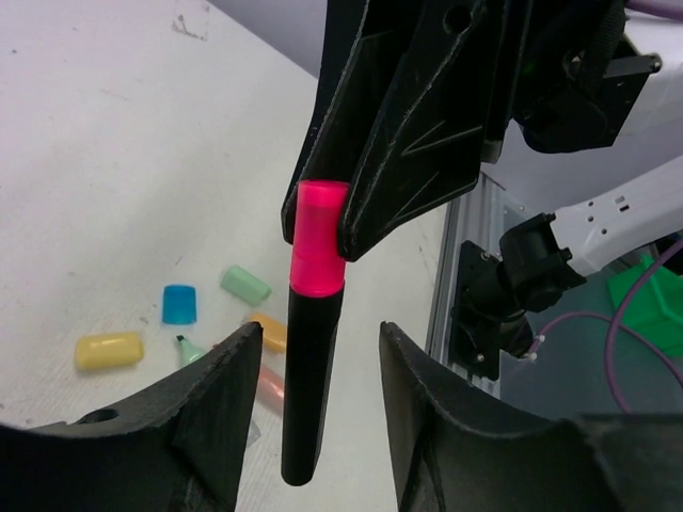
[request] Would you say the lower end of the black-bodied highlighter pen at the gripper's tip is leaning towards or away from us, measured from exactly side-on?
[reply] Away from us.
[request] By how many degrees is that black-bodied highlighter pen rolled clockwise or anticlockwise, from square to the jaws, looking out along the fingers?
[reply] Clockwise by 5 deg.
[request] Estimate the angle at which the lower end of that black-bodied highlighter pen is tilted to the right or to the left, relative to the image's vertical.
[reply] To the left by 4 deg.
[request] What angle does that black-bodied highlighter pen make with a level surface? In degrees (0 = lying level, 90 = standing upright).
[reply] 42 deg.
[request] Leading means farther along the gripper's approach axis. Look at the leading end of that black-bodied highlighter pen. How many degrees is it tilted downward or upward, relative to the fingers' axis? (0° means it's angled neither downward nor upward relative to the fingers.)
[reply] Upward by 55 deg.
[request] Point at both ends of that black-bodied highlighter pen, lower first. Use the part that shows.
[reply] column 301, row 485 and column 320, row 180
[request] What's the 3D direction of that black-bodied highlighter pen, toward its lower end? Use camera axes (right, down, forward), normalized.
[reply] (-0.08, 0.97, 0.22)
